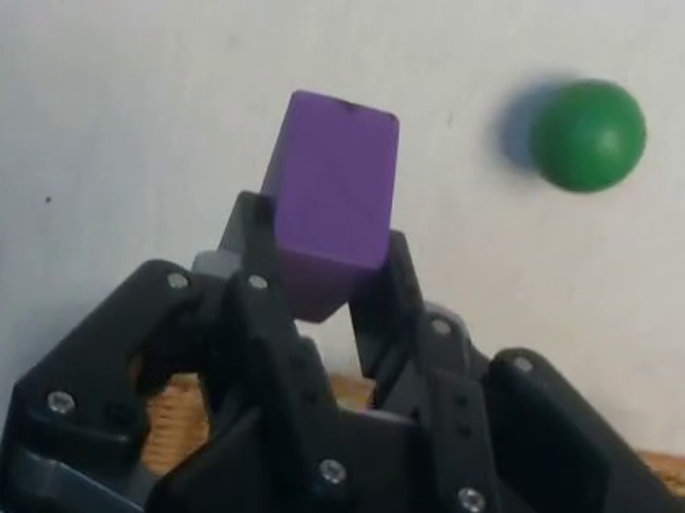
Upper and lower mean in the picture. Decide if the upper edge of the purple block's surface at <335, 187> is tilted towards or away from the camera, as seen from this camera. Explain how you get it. Normal (right, down, forward): x=0.25, y=-0.47, z=-0.85
Result: away
